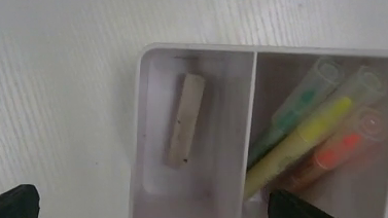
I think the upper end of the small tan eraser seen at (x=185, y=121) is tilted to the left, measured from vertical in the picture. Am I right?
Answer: No
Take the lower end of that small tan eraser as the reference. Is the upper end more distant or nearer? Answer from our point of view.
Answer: Nearer
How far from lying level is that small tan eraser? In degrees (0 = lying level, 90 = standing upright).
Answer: 10°
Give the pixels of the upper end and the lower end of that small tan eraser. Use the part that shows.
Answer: (x=195, y=74) and (x=176, y=167)
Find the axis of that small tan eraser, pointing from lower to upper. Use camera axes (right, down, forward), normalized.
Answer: x=0.20, y=-0.95, z=-0.23
